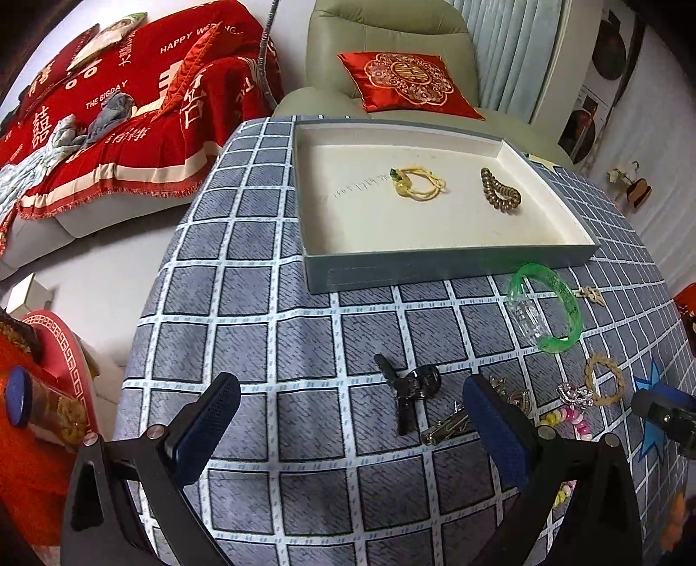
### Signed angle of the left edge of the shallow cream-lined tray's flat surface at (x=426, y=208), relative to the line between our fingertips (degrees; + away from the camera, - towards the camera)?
-3

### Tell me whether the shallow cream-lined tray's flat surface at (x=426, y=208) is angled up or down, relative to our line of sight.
up

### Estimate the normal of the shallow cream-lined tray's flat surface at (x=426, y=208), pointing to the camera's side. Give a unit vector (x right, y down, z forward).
(0.07, -0.59, -0.81)

